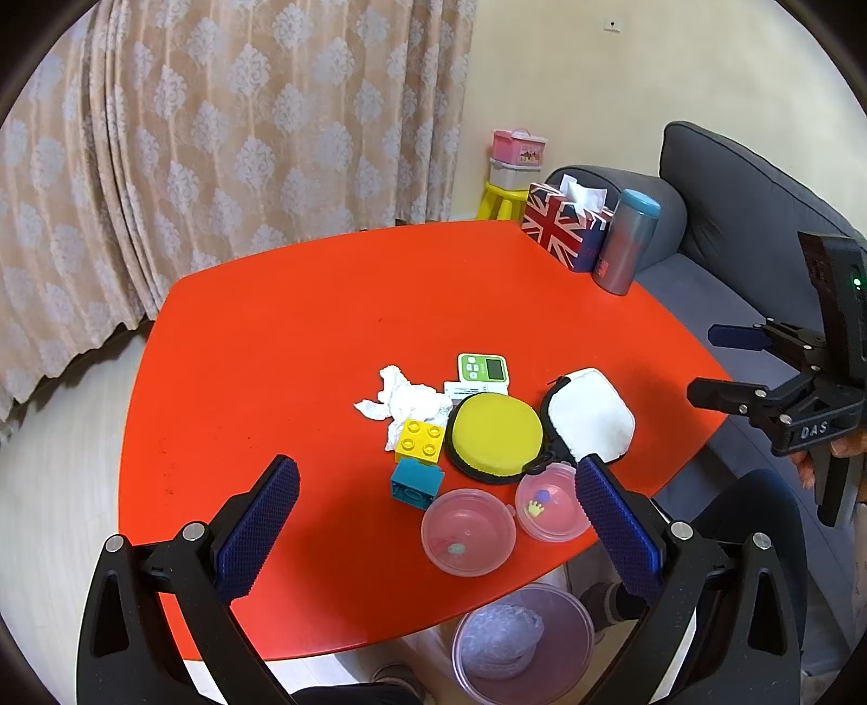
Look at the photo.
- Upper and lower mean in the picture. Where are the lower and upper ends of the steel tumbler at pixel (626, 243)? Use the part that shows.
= (606, 291) and (643, 194)
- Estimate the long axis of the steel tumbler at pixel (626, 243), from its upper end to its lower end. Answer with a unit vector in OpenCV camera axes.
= x=-0.08, y=0.72, z=0.69
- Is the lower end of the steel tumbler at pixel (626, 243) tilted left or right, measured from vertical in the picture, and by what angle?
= 21° left
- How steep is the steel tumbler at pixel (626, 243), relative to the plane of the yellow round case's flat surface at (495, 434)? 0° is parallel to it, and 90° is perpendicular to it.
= 88°
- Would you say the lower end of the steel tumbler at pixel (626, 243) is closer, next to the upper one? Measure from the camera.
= No
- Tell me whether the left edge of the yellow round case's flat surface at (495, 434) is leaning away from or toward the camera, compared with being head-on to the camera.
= Toward
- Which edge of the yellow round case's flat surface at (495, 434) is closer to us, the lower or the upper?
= Lower
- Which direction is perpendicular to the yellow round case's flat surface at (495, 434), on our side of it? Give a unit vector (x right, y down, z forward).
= x=0.08, y=-0.69, z=-0.72
